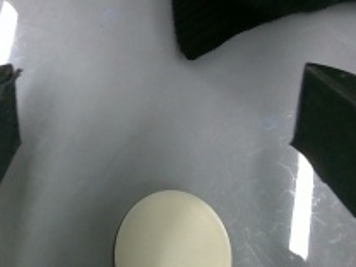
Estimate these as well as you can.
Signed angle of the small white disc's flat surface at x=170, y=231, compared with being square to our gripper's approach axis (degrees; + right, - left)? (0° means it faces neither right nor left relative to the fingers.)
14

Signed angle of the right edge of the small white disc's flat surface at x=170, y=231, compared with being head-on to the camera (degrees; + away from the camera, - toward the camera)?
18

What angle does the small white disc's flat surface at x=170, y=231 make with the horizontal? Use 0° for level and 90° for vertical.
0°.

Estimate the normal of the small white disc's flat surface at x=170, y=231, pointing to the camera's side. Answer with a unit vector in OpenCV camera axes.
x=0.33, y=-0.21, z=-0.92

